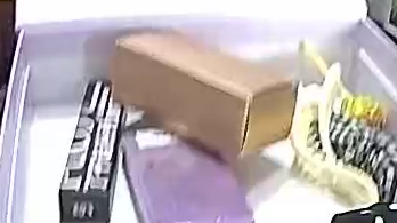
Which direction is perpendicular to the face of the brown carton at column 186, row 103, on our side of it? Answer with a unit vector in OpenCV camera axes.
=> x=-0.65, y=0.18, z=-0.74
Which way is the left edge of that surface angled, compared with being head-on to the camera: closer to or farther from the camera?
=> farther from the camera
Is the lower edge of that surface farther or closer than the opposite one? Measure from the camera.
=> farther
